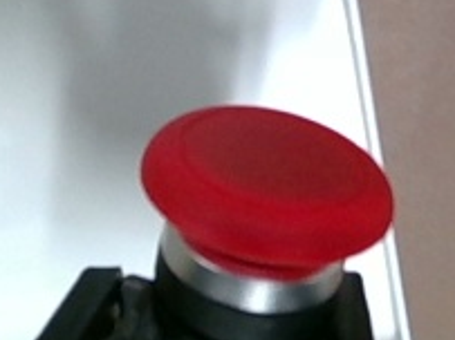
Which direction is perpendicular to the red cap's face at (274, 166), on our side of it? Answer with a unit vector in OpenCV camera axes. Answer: [0.13, -0.81, -0.57]
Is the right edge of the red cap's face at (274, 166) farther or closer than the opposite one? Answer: farther
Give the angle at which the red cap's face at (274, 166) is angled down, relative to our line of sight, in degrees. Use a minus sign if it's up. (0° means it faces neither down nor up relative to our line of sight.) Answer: -55
